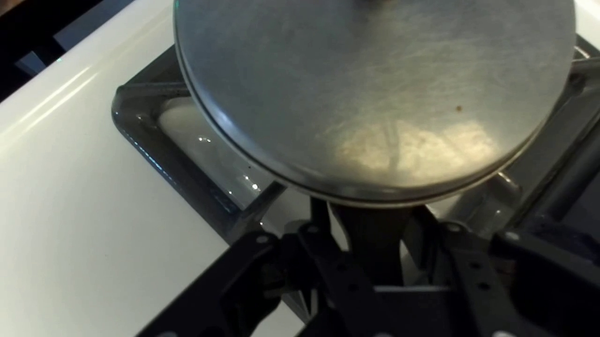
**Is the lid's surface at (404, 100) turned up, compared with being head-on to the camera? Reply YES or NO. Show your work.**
Normal (right, down, forward): x=0.04, y=-0.10, z=-0.99
Result: YES

